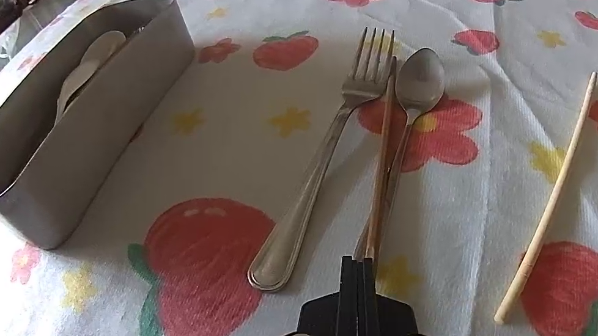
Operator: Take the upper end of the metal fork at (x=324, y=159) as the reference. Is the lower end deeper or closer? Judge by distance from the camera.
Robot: closer
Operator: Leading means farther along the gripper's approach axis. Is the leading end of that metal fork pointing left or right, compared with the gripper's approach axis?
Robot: right
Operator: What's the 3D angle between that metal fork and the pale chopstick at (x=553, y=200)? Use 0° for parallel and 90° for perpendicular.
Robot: 17 deg
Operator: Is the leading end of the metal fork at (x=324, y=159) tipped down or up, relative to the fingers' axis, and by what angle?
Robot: 39 deg up
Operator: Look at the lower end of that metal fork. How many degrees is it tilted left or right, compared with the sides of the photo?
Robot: 26 deg left
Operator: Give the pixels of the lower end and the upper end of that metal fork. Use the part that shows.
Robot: (x=262, y=290) and (x=389, y=29)
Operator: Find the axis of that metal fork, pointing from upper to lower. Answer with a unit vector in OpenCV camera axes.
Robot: x=-0.39, y=0.75, z=-0.52
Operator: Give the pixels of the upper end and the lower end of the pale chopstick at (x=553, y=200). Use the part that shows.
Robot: (x=594, y=71) and (x=497, y=323)
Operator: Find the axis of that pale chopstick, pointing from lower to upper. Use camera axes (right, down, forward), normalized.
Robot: x=0.64, y=-0.66, z=0.38
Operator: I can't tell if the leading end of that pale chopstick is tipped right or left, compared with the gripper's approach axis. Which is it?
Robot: right
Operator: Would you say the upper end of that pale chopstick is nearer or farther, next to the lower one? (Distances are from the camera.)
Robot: farther
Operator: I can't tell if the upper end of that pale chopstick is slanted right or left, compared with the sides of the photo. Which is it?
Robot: right
